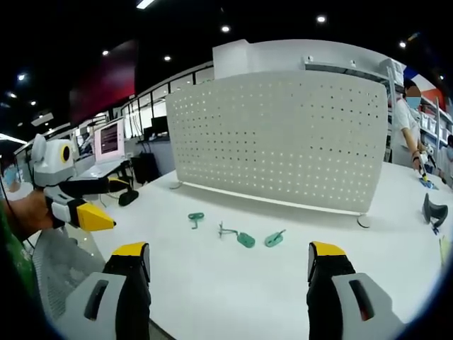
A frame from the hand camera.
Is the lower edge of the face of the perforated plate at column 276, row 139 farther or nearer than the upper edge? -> Farther.
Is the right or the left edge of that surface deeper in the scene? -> The left edge.
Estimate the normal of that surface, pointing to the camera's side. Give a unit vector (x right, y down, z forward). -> [-0.49, 0.35, -0.80]
